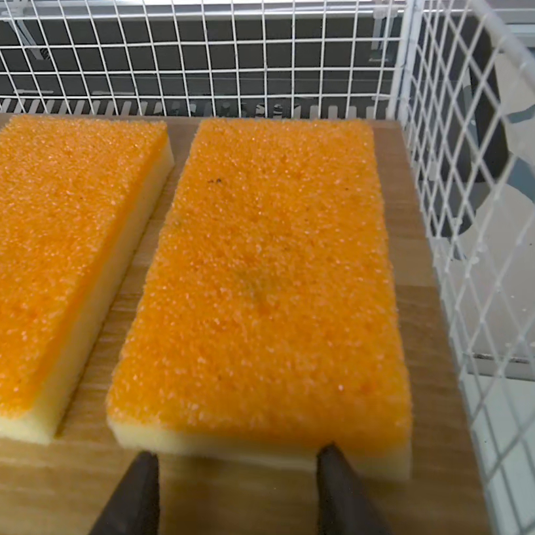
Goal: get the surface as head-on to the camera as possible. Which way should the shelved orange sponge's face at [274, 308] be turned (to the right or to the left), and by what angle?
Turn it to the left by 2 degrees
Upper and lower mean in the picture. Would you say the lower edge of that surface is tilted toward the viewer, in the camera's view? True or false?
True
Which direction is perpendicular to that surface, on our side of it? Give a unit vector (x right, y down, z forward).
(0.01, -0.65, -0.76)
